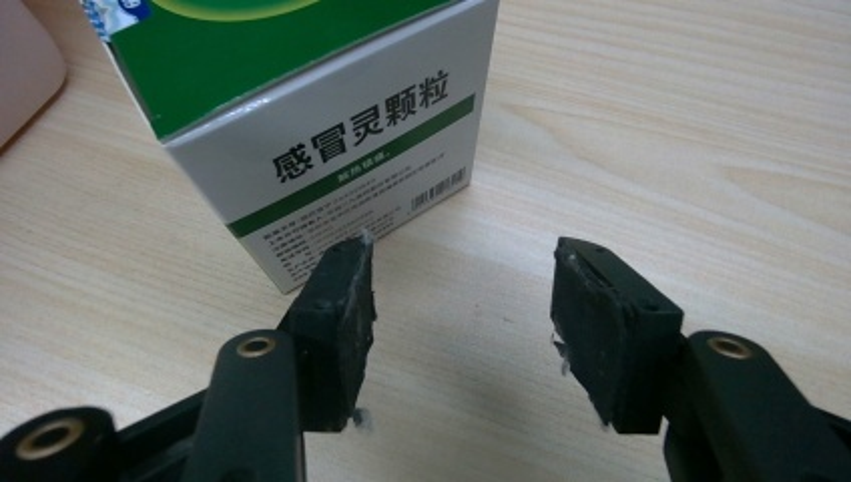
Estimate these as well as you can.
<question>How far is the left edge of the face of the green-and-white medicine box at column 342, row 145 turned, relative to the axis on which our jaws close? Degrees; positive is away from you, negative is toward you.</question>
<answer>-35</answer>
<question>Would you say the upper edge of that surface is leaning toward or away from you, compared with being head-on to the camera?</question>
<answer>toward me</answer>
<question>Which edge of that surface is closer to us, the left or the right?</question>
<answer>the left edge</answer>
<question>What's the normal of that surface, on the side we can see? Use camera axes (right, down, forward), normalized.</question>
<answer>x=0.58, y=0.73, z=-0.37</answer>
